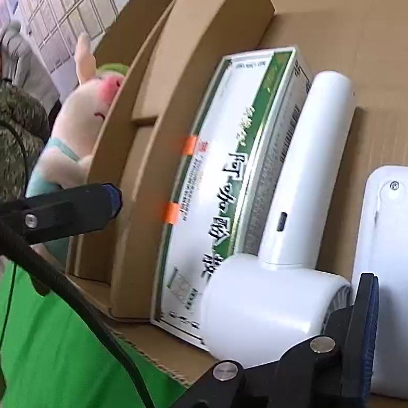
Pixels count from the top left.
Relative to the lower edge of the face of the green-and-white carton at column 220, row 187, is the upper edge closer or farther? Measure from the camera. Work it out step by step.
Normal (right, down, forward): x=-0.65, y=-0.26, z=-0.72
Result: Farther
